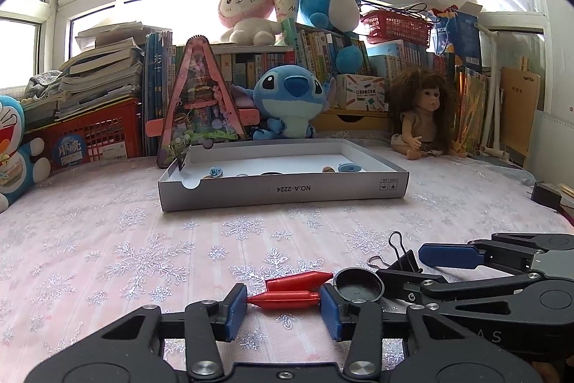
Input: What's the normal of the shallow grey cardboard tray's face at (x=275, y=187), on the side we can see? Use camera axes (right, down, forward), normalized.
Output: x=0.20, y=0.35, z=-0.92
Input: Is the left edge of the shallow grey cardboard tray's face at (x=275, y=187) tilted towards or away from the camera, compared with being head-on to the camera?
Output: Towards.
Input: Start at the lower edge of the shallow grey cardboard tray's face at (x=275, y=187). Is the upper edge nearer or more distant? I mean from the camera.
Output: Nearer.
